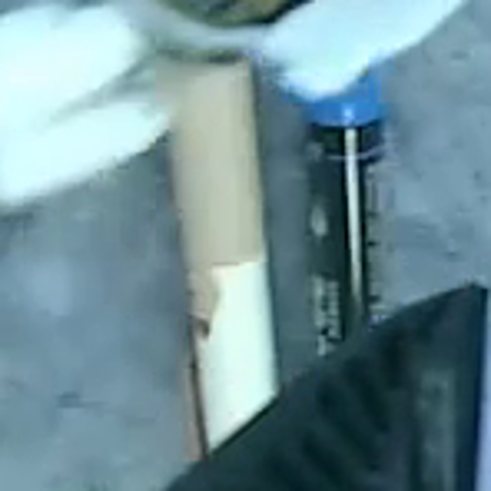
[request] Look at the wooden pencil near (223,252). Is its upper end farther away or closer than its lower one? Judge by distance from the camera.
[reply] Closer
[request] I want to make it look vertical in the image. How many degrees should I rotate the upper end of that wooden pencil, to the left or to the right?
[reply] Turn it to the right by 5 degrees
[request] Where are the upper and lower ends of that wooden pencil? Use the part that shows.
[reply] (207,66) and (240,444)
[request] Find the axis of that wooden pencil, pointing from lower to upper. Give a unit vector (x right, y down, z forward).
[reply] (-0.08, -0.85, -0.52)
